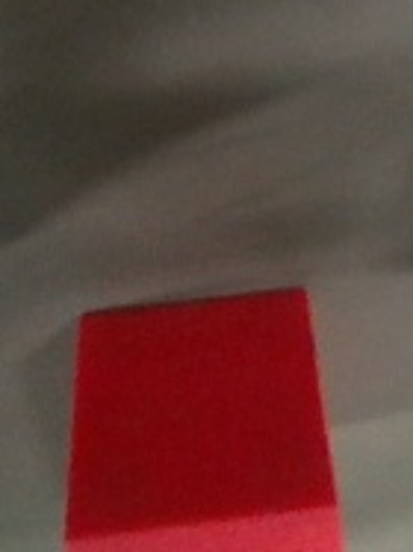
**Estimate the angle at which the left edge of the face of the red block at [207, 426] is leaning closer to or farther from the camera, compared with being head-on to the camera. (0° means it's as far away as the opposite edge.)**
Farther by 6 deg

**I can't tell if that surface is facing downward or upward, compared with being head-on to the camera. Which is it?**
Up

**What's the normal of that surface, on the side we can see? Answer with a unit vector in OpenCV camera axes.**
[-0.08, -0.62, -0.78]

